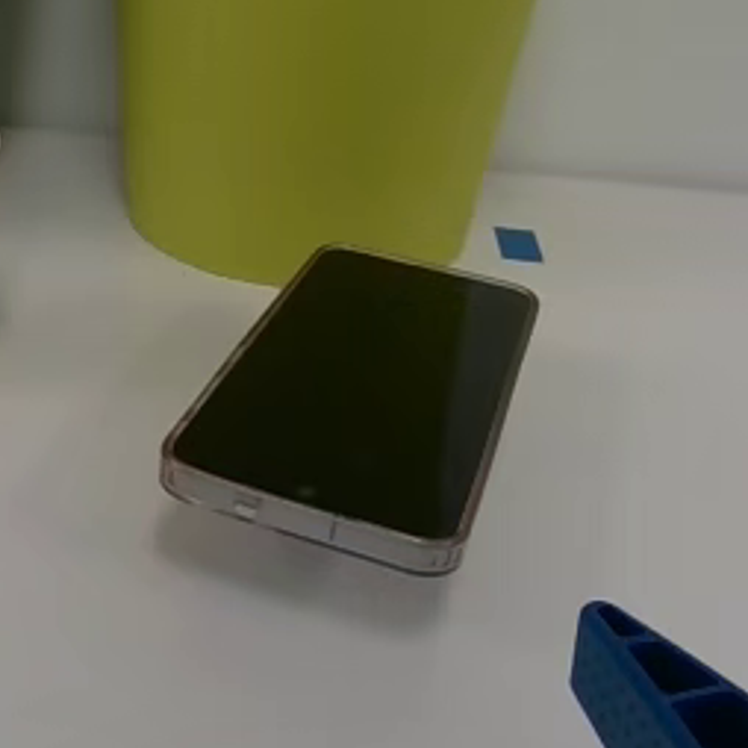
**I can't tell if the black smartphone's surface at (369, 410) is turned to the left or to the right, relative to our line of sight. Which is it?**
Right.

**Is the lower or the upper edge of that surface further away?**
Upper.

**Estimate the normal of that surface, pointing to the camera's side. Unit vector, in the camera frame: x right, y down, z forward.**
(0.16, -0.86, -0.49)

